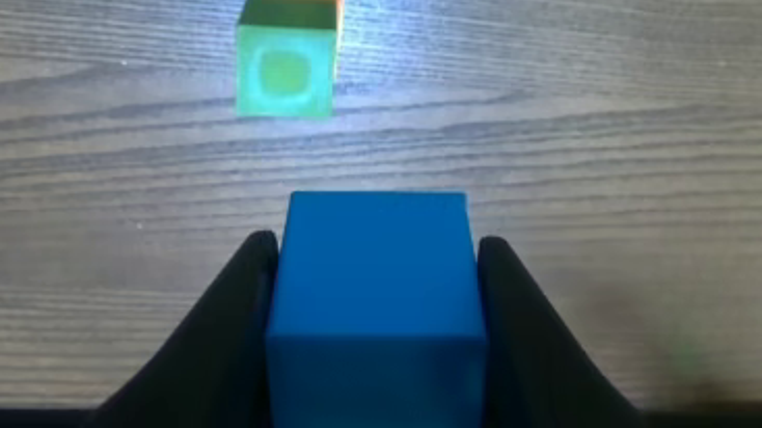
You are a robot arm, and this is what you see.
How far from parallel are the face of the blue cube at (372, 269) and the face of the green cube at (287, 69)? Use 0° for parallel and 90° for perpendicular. 84°
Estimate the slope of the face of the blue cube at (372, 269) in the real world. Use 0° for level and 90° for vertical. 83°
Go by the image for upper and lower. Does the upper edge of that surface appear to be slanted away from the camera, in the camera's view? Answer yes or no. yes
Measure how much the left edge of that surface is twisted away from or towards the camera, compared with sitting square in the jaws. 0°
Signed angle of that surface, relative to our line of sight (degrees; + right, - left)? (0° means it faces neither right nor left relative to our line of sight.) 1
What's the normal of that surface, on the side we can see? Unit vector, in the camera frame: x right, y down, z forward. [0.02, -0.72, -0.69]
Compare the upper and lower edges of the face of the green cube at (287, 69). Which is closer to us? upper
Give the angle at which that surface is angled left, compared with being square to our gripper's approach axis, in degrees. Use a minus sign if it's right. -5
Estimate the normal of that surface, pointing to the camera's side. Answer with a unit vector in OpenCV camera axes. [0.08, 0.61, -0.79]
